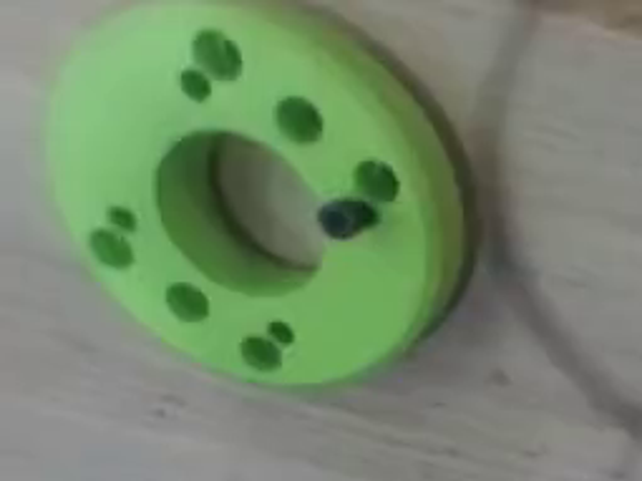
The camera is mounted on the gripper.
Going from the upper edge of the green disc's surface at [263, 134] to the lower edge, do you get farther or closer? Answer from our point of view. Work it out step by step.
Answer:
Normal (right, down, forward): [-0.47, 0.30, -0.83]
Result: Farther
